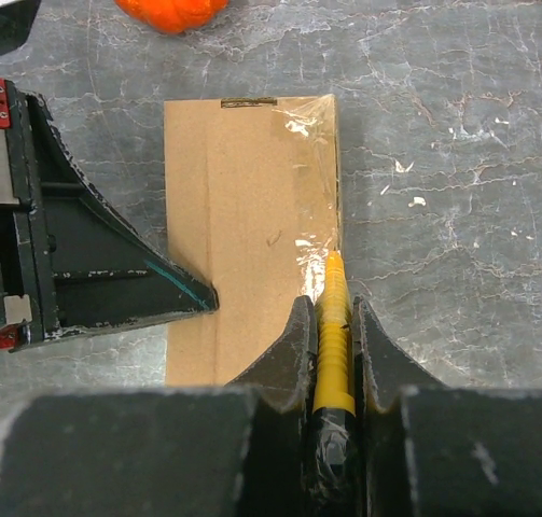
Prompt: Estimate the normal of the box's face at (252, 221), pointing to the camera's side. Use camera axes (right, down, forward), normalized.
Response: (-0.17, -0.07, -0.98)

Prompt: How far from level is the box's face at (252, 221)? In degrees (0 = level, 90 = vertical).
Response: 1°.

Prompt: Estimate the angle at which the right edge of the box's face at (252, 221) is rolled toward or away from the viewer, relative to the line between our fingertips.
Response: 1° toward the viewer.

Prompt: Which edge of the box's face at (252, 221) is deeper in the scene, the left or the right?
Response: The left edge.

